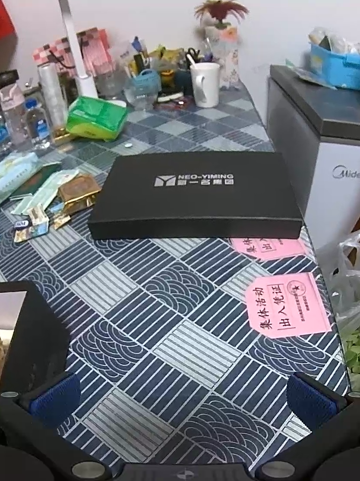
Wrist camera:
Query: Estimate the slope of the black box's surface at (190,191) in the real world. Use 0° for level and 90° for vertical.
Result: 1°
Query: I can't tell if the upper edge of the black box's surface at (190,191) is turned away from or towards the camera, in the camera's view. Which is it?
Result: Away
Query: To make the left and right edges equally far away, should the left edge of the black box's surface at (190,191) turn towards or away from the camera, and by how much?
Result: Turn it towards the camera by 7°
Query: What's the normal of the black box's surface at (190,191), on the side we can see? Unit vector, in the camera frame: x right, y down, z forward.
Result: (-0.09, -0.70, -0.70)
